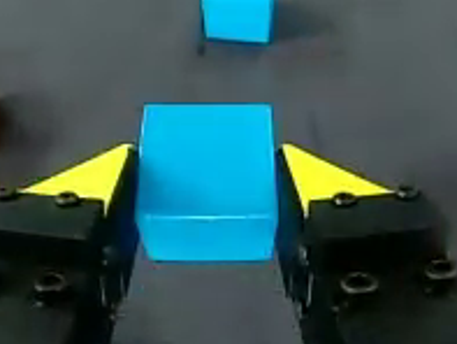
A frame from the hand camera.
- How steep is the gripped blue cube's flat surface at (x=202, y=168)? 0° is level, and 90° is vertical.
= 5°
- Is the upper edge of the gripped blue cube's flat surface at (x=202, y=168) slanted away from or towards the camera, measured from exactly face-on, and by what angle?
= 30° away
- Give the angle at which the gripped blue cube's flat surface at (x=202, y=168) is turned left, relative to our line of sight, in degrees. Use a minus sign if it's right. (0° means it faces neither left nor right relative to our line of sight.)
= 3
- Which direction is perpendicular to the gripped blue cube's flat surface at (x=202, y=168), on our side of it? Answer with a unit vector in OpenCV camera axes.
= x=-0.01, y=-0.49, z=-0.87
